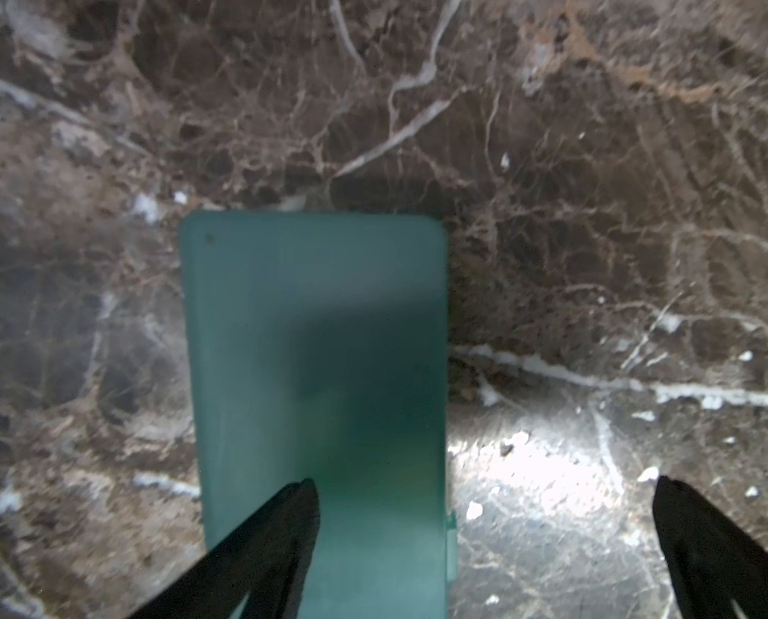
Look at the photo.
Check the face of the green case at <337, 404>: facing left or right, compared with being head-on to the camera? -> left
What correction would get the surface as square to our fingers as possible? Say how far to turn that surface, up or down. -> turn it 20° down
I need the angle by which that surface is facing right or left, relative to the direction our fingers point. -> 7° right
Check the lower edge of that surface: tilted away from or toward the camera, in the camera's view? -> away from the camera
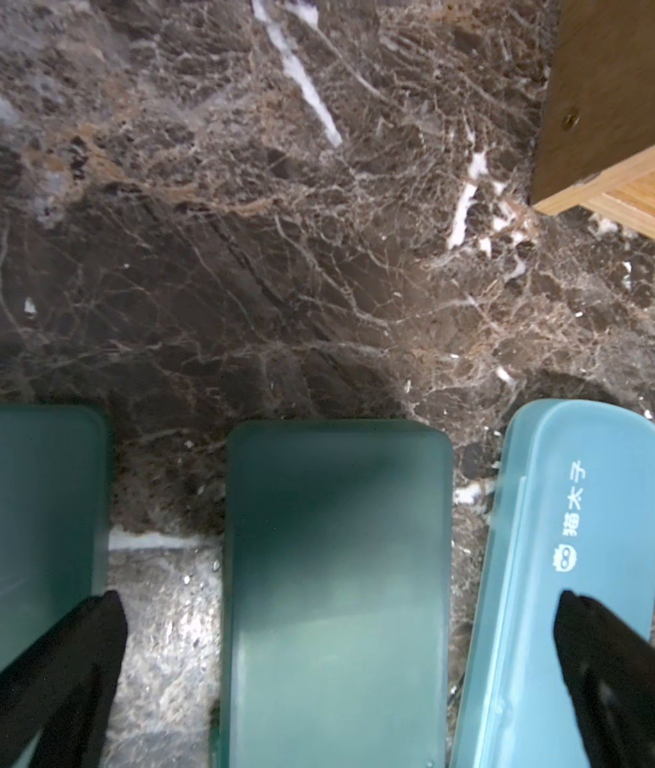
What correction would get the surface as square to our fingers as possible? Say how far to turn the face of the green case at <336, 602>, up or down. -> turn it 28° down
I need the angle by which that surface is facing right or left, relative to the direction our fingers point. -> 19° right
